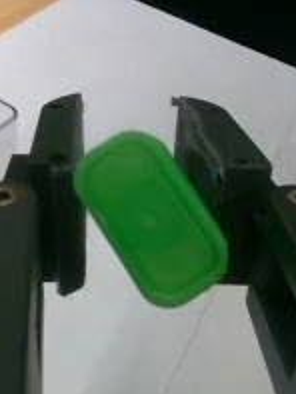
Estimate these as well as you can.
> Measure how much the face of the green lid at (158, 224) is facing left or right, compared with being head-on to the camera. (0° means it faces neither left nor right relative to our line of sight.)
right by 2 degrees
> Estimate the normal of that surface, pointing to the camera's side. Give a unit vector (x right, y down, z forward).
[0.01, -0.05, -1.00]
